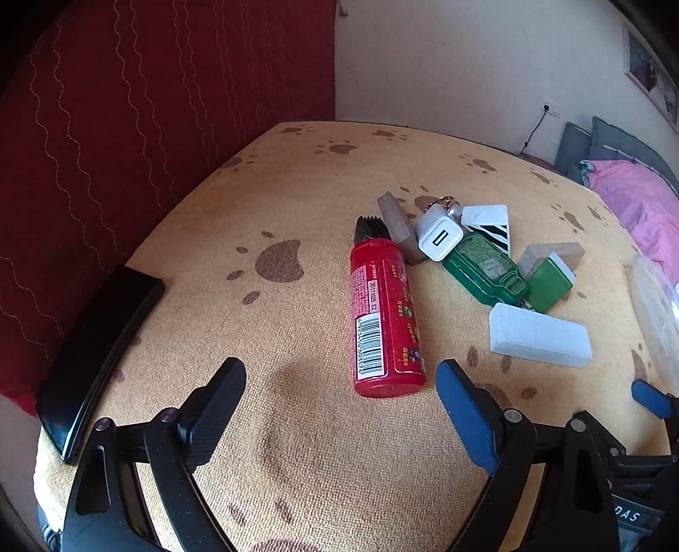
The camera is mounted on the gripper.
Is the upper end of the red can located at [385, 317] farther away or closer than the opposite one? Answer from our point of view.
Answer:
farther away
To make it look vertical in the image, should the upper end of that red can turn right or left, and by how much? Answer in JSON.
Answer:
{"turn": "right", "degrees": 8}
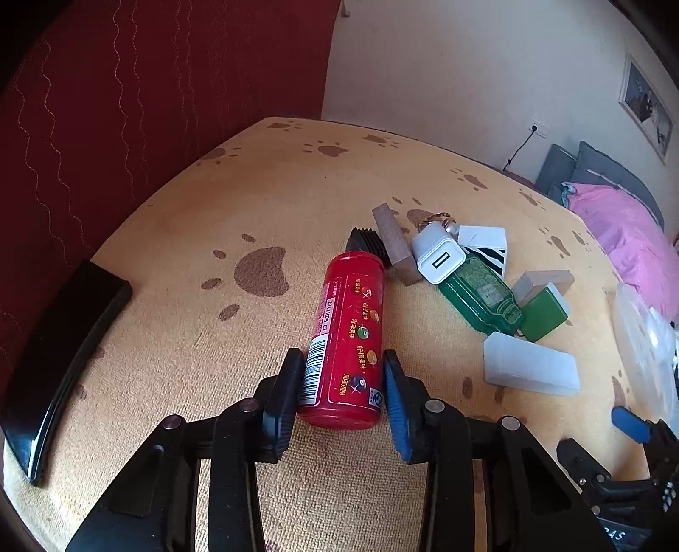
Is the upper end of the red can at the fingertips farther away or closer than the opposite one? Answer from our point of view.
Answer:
farther away
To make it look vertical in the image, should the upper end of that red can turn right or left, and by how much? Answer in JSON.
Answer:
{"turn": "left", "degrees": 5}
